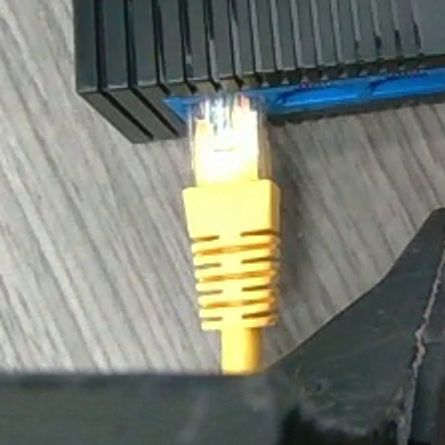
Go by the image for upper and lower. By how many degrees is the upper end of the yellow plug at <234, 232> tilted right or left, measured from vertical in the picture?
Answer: left by 1 deg
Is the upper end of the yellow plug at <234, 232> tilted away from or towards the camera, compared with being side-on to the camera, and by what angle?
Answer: 0 deg
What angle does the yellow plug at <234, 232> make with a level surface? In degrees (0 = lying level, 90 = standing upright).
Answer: 6 deg
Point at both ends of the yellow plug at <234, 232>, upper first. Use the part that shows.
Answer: <231, 94> and <238, 373>
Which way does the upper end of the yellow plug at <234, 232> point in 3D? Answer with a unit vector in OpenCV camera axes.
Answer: (-0.04, -1.00, 0.02)
